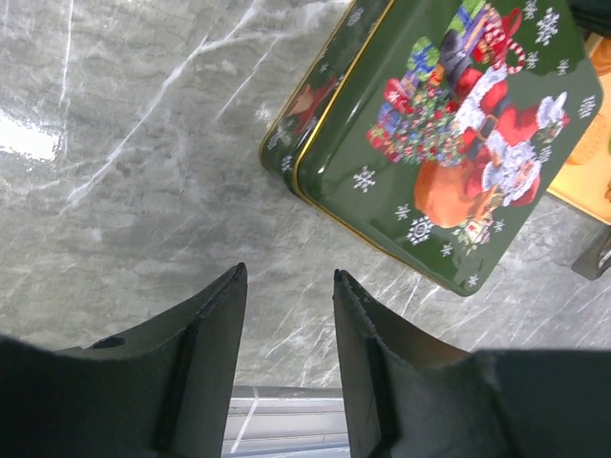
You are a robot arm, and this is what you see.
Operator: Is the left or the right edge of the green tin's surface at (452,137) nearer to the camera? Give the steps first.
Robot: Normal (right, down, forward): [0.42, 0.34, -0.84]
Result: Left.
